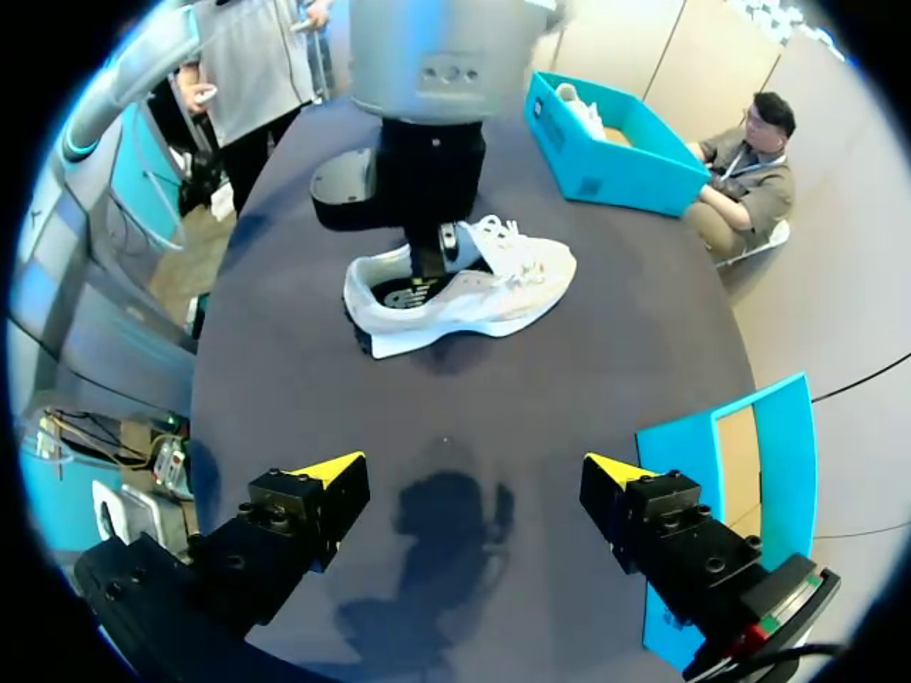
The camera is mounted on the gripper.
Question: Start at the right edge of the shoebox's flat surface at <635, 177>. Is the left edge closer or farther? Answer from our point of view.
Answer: closer

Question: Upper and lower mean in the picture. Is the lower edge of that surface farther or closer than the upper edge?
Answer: farther

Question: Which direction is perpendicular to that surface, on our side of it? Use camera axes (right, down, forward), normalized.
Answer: (0.09, 0.92, -0.37)

